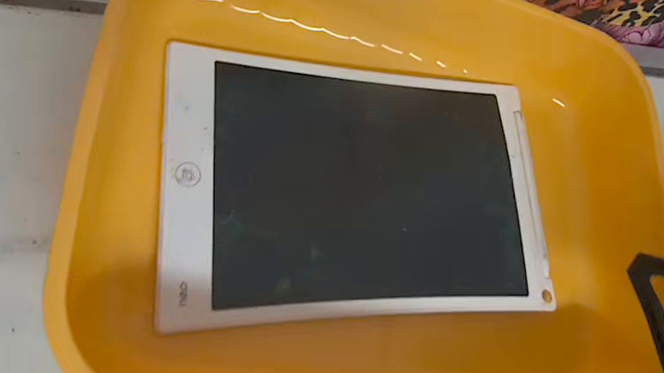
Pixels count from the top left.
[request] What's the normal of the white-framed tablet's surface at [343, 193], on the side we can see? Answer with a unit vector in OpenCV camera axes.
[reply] x=0.29, y=-0.31, z=-0.91
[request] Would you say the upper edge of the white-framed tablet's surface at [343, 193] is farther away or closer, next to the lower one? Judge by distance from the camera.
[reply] farther away
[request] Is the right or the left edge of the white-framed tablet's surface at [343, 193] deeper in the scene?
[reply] right
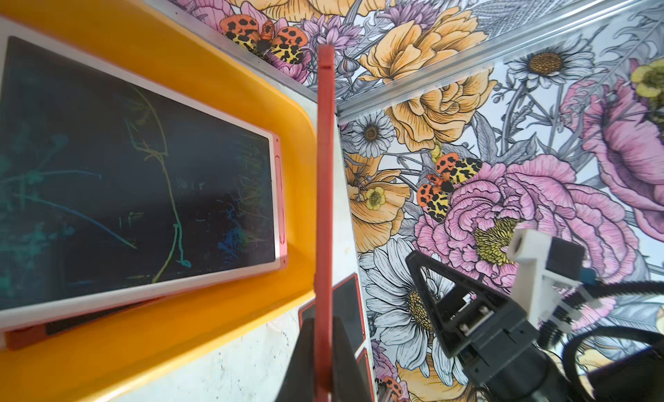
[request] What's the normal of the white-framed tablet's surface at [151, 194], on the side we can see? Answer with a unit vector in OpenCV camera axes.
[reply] x=0.84, y=-0.16, z=-0.52
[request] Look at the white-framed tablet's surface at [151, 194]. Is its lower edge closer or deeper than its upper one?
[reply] closer
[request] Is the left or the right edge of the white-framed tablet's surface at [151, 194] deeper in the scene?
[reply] right
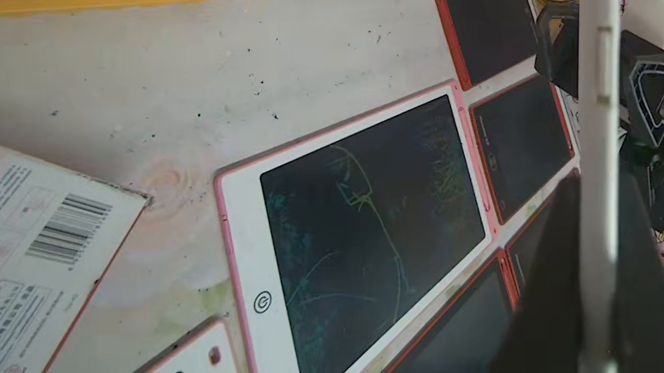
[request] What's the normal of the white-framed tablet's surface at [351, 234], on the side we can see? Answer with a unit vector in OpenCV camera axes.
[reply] x=0.58, y=-0.10, z=-0.81
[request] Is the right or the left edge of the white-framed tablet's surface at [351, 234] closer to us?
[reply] left
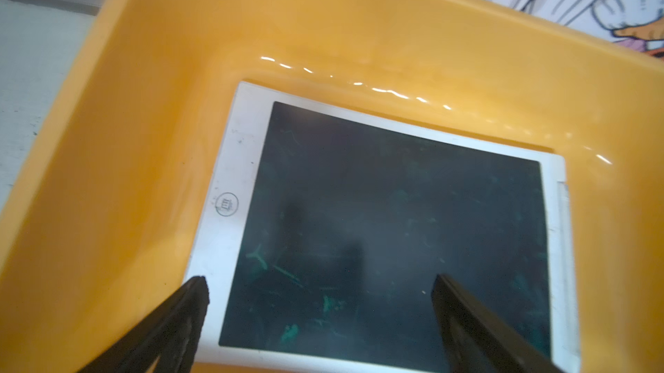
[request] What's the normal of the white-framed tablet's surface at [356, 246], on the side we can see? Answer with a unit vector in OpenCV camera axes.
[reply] x=0.17, y=-0.07, z=-0.98
